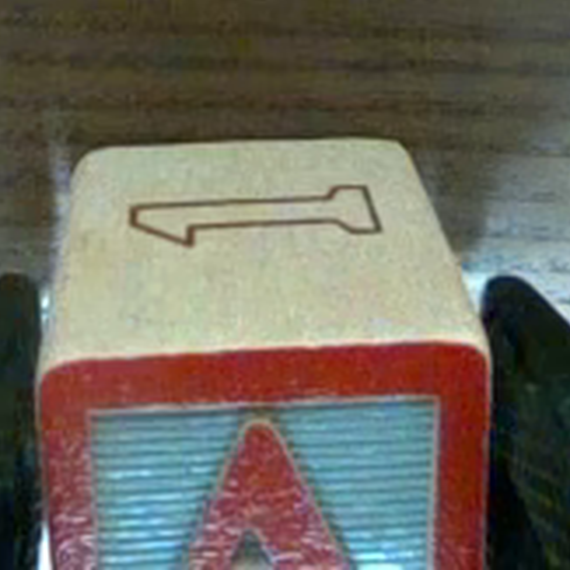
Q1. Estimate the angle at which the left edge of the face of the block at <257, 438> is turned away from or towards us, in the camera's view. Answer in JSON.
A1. {"direction": "towards", "degrees": 3}

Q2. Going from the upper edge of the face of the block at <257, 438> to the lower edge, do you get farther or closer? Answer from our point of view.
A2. Farther

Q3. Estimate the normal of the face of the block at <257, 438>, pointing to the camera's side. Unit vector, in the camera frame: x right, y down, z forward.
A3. x=0.07, y=0.49, z=-0.87

